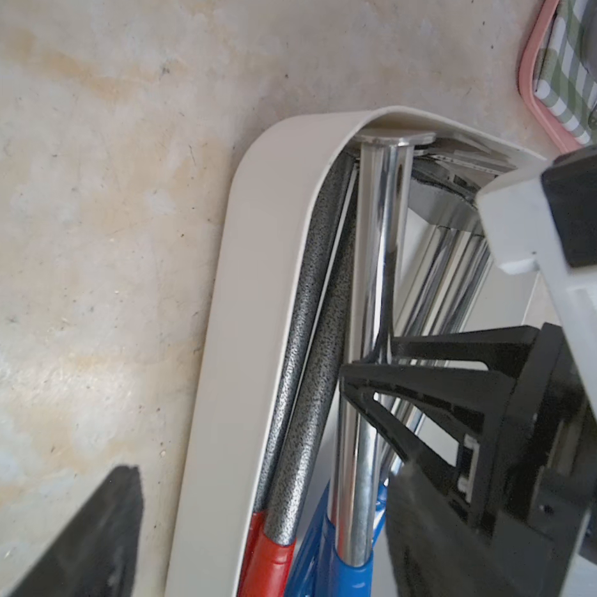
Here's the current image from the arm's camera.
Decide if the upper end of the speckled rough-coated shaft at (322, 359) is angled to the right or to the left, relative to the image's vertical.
Right.
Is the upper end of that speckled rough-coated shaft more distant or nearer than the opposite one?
Nearer.
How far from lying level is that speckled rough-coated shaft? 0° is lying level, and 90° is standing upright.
5°.
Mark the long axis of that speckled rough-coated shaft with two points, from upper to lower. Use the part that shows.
(359, 202) and (278, 543)
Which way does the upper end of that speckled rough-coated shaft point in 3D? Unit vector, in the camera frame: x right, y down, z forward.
[0.25, -0.95, -0.19]
